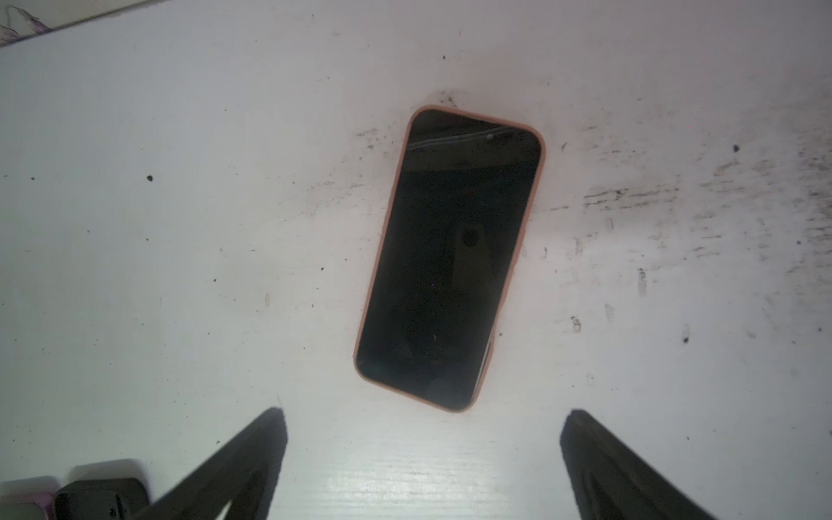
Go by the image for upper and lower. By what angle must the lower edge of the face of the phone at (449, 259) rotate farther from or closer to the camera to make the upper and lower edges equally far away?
Turn it 3 degrees closer to the camera.
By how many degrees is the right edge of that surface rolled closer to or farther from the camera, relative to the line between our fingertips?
10 degrees closer.
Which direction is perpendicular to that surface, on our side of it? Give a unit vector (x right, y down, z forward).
(-0.17, 0.06, -0.98)
